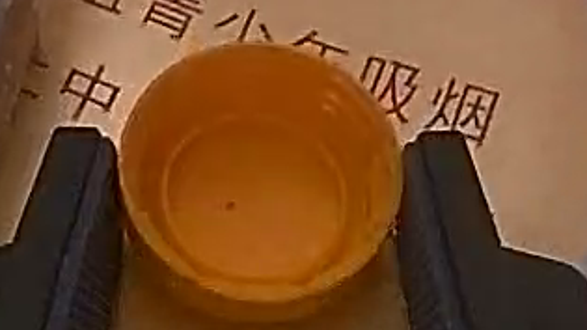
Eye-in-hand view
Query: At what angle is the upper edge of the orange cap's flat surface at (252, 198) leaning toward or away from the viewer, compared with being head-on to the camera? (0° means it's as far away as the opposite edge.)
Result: 0°
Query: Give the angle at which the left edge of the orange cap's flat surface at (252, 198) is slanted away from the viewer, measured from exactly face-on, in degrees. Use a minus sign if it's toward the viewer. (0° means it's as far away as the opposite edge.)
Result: 3
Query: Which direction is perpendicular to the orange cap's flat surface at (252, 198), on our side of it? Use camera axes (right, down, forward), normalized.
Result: (-0.02, -0.03, -1.00)
